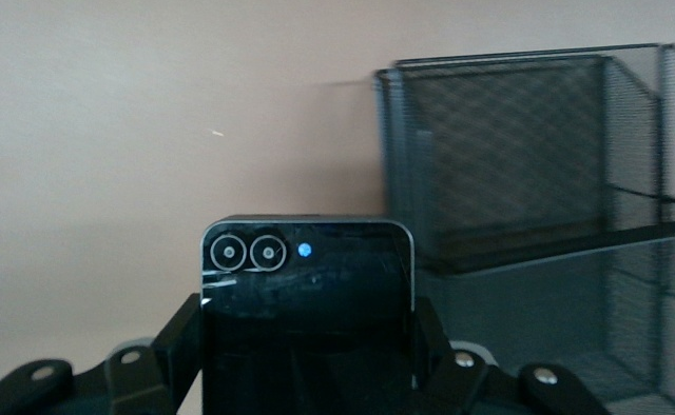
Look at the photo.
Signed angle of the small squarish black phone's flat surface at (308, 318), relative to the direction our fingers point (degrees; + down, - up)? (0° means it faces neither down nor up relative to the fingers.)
-8
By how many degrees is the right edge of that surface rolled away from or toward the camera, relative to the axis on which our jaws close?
0°
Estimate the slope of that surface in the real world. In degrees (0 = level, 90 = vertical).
11°
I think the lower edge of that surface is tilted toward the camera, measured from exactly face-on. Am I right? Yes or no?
No
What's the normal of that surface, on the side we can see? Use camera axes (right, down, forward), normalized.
(0.00, 0.08, -1.00)
